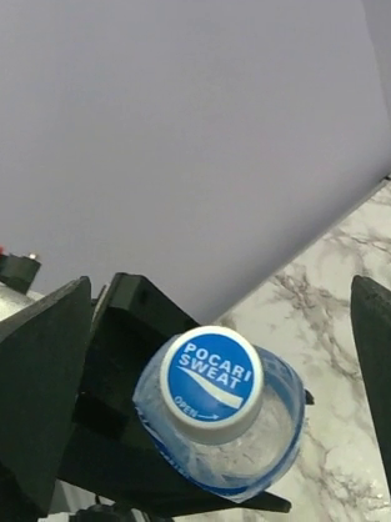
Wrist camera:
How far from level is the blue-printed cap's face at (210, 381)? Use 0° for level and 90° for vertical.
33 deg
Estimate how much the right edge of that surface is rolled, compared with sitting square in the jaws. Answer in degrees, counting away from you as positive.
4
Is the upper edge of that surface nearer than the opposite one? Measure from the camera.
Nope
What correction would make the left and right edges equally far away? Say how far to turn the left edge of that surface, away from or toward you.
0 deg
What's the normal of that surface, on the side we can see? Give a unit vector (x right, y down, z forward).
[-0.02, -0.38, -0.93]
